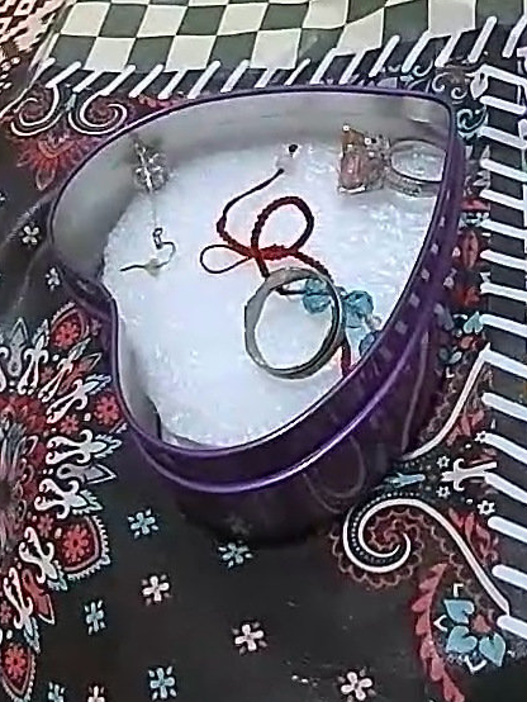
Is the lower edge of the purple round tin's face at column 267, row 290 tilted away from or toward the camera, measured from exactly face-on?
toward the camera
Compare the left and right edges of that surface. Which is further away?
the left edge
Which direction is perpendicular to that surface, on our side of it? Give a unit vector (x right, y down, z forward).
[-0.38, -0.57, -0.73]
